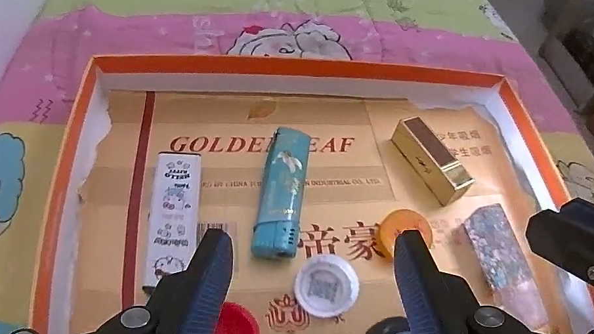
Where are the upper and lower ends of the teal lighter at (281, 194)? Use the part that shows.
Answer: (293, 128) and (270, 259)
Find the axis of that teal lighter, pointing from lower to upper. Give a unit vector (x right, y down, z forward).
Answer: x=0.12, y=-0.77, z=0.62
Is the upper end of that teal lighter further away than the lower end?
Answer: Yes
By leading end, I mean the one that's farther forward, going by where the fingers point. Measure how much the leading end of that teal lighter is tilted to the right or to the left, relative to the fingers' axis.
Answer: 6° to the right
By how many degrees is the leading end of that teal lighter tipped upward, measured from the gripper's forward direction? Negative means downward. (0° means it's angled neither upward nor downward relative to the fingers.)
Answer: 31
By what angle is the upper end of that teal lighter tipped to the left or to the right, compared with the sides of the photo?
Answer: 10° to the right
